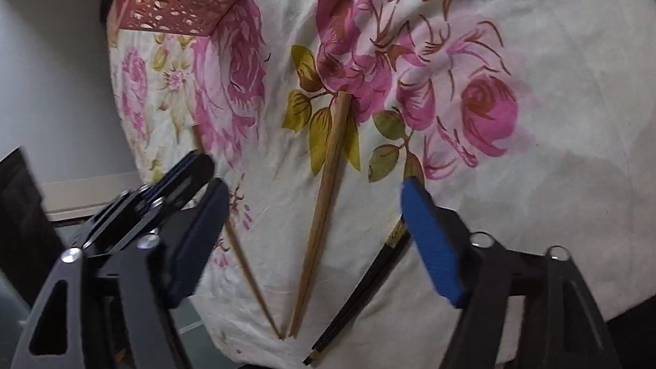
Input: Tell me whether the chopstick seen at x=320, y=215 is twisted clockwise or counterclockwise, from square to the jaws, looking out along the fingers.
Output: clockwise
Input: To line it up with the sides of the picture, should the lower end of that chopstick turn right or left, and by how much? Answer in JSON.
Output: {"turn": "right", "degrees": 12}
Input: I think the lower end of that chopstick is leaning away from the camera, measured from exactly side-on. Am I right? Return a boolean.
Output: true
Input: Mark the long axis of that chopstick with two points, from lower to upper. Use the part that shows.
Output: x=292, y=336 and x=345, y=91
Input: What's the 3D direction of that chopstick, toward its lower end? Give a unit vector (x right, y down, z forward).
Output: x=-0.18, y=0.89, z=0.41
